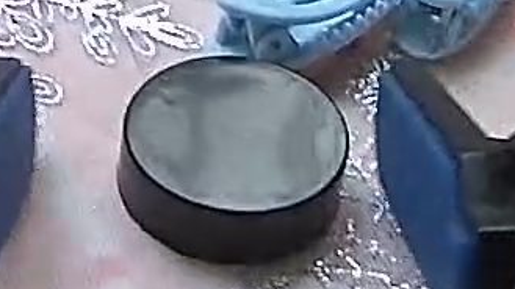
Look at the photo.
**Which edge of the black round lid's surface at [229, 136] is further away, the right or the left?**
The right edge

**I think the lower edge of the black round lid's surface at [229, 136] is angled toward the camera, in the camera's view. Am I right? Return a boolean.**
True

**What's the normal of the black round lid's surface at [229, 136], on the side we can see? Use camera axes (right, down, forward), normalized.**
[0.17, -0.63, -0.76]

